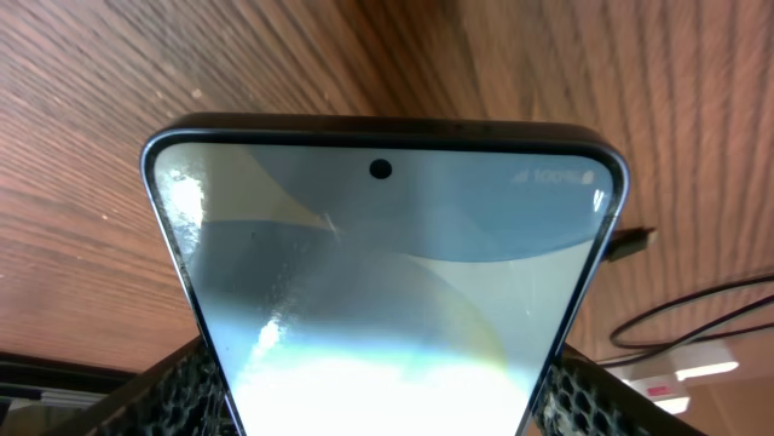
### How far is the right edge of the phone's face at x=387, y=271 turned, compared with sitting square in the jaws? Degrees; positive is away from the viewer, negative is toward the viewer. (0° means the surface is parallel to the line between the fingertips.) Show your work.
Normal (right, down, forward): [-0.06, 0.52, -0.85]
Line between the fingertips: [1.00, 0.01, 0.00]
Result: -3

